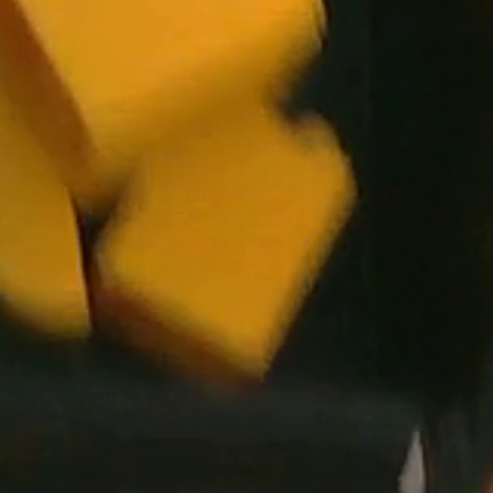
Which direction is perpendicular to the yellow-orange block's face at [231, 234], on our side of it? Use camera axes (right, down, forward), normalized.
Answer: (0.24, -0.25, -0.94)
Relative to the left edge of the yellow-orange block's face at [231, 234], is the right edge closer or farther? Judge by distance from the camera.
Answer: farther
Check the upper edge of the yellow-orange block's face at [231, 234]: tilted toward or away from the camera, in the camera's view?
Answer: away from the camera
